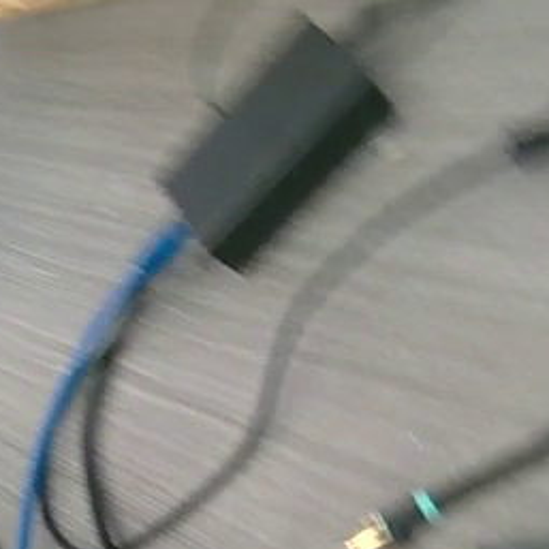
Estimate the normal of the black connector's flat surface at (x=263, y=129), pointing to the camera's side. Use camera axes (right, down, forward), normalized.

[-0.55, -0.39, -0.74]

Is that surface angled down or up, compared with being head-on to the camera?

Up.

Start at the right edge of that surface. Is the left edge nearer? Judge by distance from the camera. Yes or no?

No.

